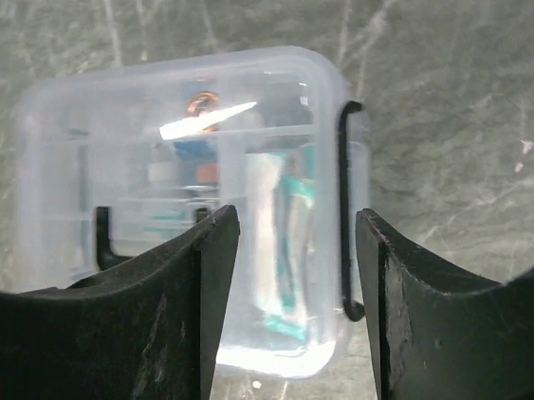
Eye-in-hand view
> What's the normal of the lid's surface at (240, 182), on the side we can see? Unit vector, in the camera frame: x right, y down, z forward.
(-0.40, 0.05, -0.91)
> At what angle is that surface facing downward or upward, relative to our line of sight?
0 degrees.
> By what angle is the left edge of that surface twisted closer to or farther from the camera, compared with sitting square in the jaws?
17 degrees farther.
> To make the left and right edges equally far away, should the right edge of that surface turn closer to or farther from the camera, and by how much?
Turn it 28 degrees farther from the camera.
